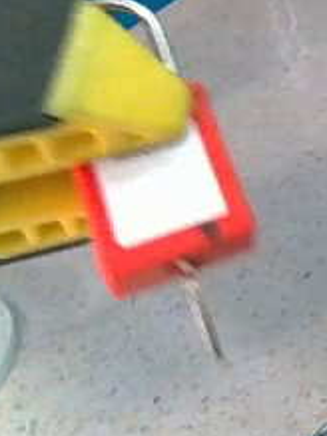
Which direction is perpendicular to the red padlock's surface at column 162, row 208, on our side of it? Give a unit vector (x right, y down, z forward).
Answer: x=-0.09, y=-0.36, z=-0.93
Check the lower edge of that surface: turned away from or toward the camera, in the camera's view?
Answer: Toward.
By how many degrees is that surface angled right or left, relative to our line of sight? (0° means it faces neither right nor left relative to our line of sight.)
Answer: 5° left.
